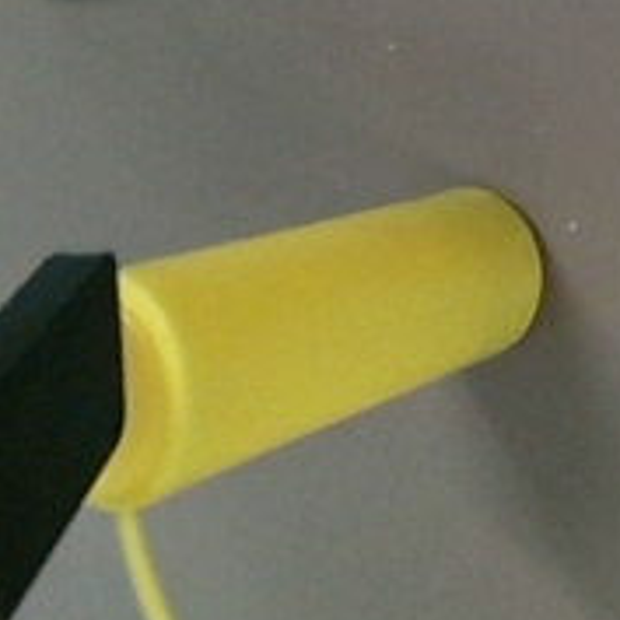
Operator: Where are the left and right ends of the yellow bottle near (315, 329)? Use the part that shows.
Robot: (71, 423) and (535, 243)
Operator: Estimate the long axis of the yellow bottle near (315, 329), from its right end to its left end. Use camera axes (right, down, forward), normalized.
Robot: x=-0.66, y=0.22, z=-0.72
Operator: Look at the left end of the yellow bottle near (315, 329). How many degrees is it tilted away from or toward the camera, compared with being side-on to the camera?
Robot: 48 degrees toward the camera.
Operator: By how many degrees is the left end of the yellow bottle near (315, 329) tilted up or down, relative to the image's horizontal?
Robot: 21 degrees down.
